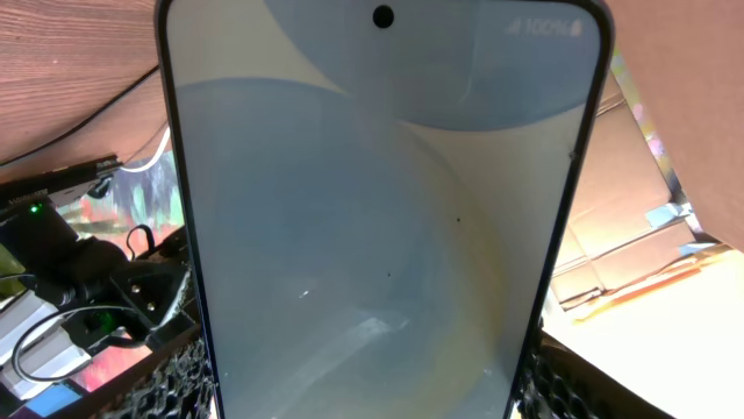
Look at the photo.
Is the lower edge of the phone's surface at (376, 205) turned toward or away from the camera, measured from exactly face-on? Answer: away
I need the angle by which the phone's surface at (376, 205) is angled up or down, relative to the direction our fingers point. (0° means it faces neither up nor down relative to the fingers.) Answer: up by 5°
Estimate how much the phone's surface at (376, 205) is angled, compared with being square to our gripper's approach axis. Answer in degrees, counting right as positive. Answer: -1
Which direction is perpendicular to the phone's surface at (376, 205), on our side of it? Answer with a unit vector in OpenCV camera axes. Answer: x=-0.01, y=0.36, z=-0.93
